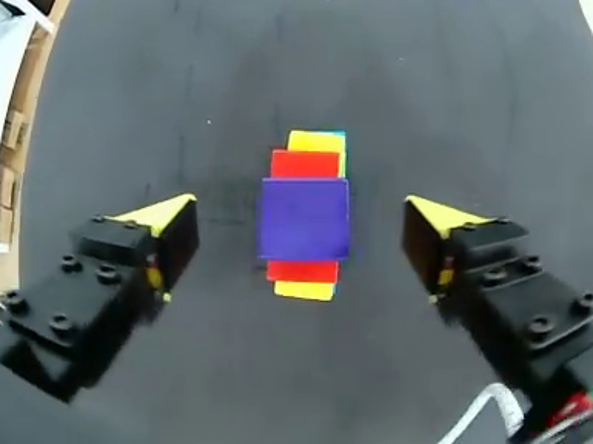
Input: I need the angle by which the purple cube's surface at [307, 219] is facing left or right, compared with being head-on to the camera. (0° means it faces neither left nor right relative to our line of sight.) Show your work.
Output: Normal (right, down, forward): (-0.09, 0.10, -0.99)
Result: Left by 3 deg.
